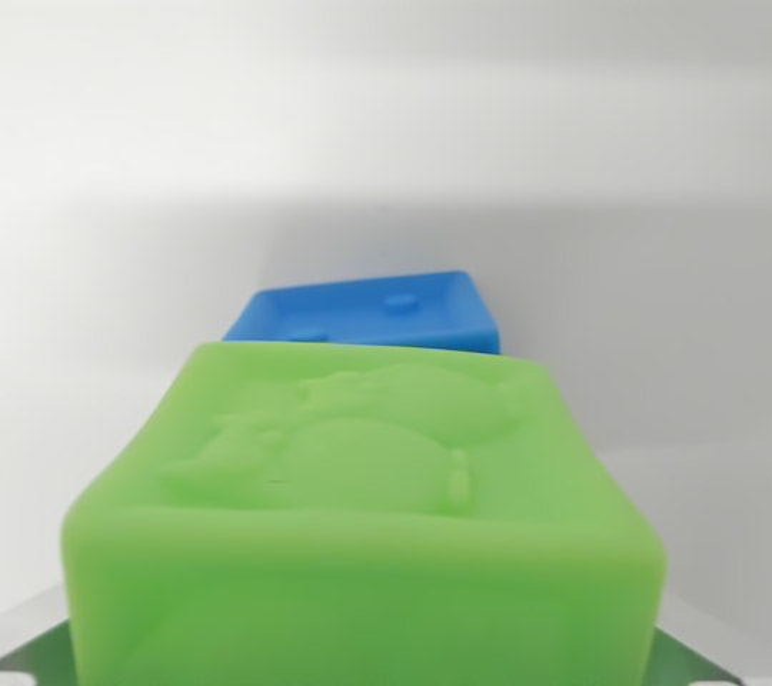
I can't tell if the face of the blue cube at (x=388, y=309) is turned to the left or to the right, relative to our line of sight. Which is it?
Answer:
Left
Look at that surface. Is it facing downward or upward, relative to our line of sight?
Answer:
Up
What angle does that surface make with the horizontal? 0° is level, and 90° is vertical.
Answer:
86°
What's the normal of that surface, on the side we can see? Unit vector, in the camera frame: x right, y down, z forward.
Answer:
[-0.09, -0.94, -0.34]
